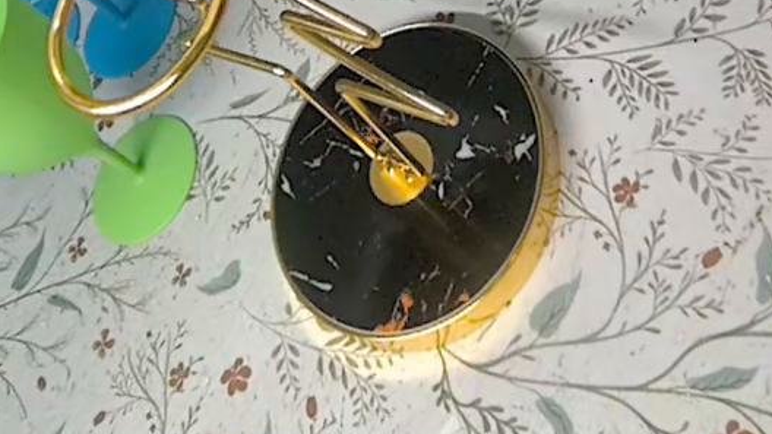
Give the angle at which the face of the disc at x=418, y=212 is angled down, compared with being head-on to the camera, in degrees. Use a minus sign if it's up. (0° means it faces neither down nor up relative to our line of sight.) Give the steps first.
Normal (right, down, forward): (-0.43, -0.34, -0.83)
Result: -22
